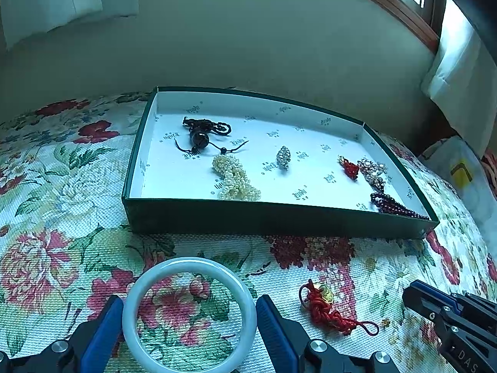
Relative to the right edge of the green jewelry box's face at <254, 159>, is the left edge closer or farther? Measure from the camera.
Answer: Closer
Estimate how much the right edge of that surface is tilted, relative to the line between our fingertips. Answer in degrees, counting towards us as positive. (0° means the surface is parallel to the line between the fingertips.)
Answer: -2
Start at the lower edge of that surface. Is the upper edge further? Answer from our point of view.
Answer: Yes
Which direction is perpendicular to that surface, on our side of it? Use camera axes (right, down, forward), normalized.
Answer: x=0.23, y=-0.73, z=-0.64
